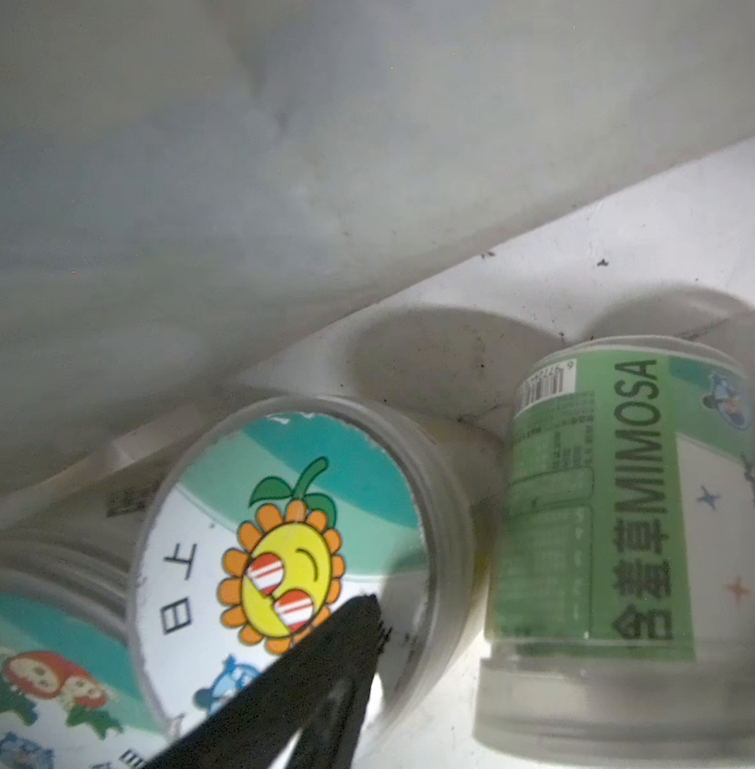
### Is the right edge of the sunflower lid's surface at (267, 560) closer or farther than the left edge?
closer

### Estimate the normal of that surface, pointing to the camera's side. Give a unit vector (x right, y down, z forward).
[-0.52, -0.14, -0.84]

